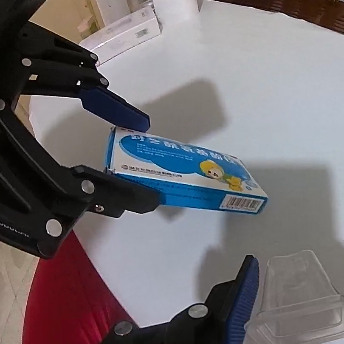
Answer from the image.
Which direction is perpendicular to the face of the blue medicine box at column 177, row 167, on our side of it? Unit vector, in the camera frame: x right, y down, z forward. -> [0.32, -0.79, -0.52]
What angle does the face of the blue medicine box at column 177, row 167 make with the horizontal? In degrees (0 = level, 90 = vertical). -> 46°
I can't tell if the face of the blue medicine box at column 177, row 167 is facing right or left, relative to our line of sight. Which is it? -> right
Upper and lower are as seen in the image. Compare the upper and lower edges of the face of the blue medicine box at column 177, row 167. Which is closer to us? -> lower
